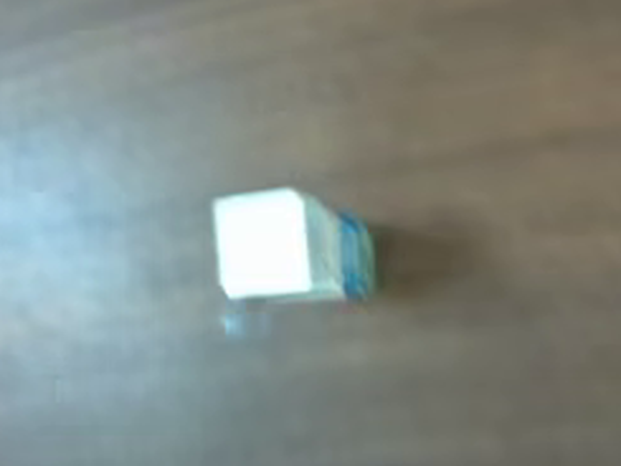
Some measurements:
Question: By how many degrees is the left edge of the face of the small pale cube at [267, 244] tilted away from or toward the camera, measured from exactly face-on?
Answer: away by 21°

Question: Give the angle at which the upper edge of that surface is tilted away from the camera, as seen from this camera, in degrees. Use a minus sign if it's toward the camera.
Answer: 4

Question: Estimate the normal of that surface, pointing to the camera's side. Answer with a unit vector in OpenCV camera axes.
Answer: (-0.31, -0.08, -0.95)

